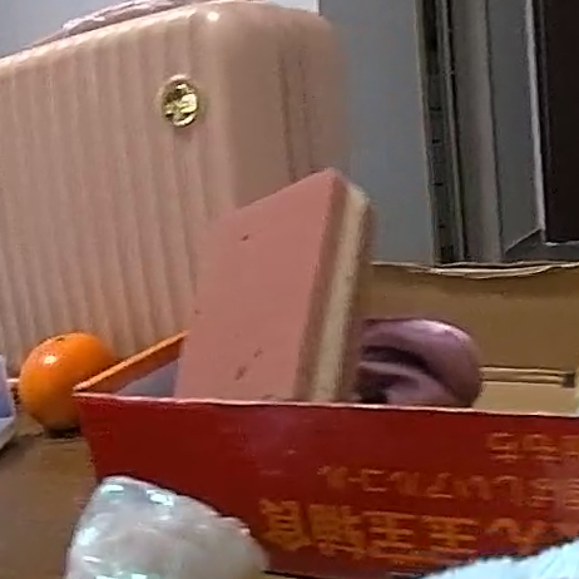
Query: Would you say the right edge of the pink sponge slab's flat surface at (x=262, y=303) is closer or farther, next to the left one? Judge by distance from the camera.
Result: Closer.
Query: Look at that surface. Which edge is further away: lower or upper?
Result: The upper edge.
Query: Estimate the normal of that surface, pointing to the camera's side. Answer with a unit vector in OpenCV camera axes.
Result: x=-0.67, y=-0.46, z=-0.58
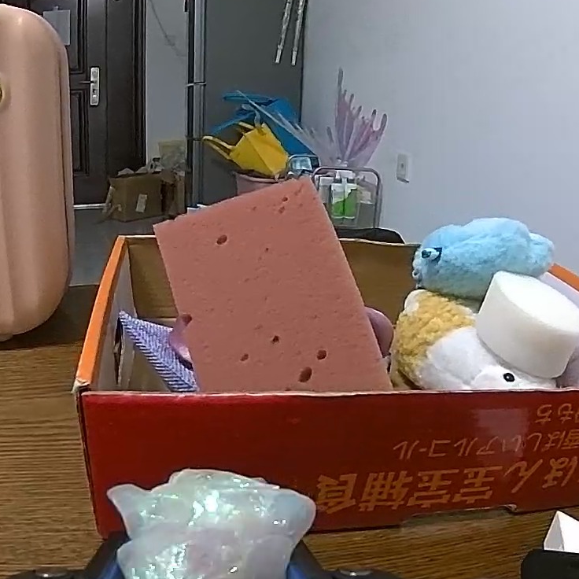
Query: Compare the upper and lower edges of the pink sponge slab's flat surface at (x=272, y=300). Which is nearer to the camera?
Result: The lower edge.
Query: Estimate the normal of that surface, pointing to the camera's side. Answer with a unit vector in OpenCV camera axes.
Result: x=-0.08, y=-0.36, z=-0.93
